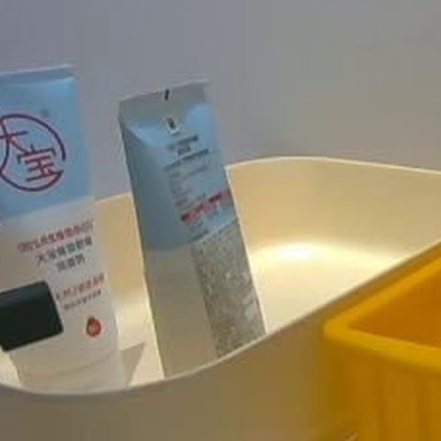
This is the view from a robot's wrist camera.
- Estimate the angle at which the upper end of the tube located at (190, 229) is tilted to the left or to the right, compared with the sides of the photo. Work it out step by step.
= Ends: upper (158, 85); lower (220, 366)
Result: 12 degrees to the left
